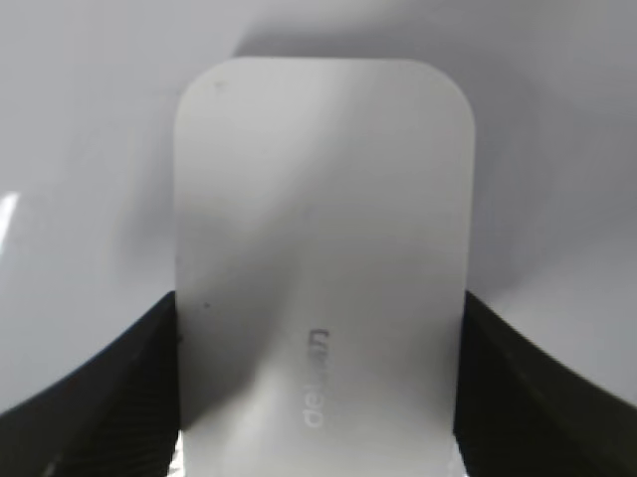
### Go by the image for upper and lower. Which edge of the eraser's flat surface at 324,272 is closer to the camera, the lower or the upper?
upper

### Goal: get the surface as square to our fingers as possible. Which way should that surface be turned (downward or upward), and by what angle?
turn it 18 degrees down

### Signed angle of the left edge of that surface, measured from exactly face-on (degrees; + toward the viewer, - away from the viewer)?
-1

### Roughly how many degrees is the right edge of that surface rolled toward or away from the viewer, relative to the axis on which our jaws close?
3 degrees toward

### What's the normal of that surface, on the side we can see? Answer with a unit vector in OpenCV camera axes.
[-0.03, 0.16, -0.99]

